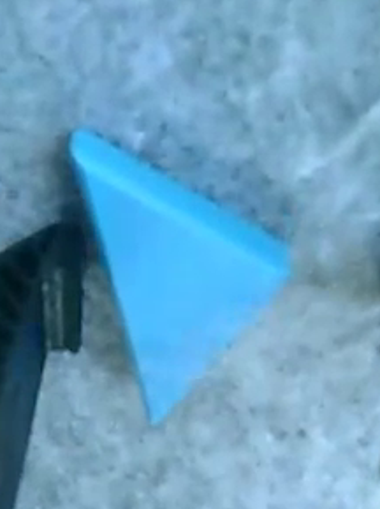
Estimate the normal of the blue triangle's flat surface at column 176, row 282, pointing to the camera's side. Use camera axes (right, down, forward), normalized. (0.04, 0.54, -0.84)
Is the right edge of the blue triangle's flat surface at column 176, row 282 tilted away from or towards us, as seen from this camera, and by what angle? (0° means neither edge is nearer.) 2° away from us
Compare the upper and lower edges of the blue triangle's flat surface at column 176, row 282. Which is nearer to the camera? The upper edge
